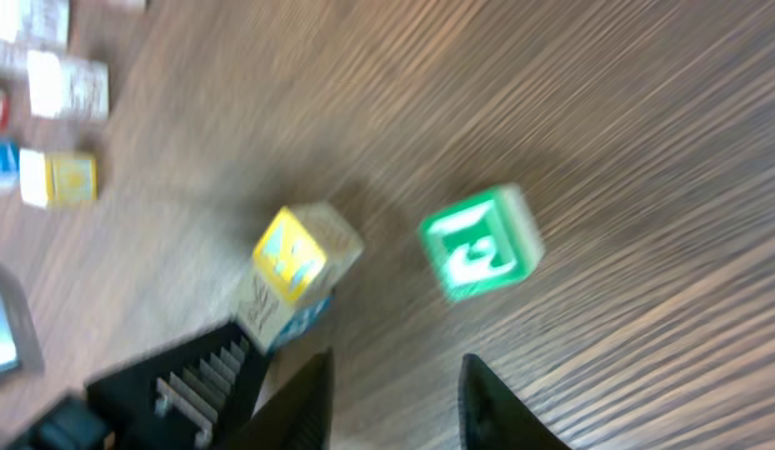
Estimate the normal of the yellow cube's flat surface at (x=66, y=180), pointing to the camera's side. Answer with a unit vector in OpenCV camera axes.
[0.83, 0.20, -0.52]
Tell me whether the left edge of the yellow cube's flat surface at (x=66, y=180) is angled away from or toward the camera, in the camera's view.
toward
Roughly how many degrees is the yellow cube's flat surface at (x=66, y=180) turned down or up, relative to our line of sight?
8 degrees down
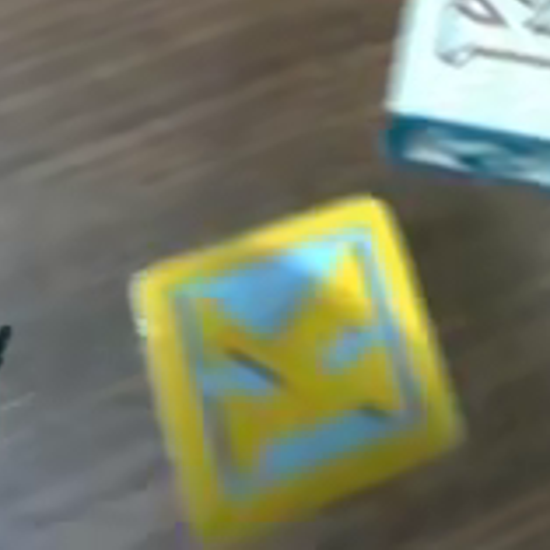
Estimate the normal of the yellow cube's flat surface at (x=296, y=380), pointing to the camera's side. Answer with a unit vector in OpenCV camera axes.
[-0.07, -0.07, -1.00]
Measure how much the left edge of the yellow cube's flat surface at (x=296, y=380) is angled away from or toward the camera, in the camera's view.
3 degrees away
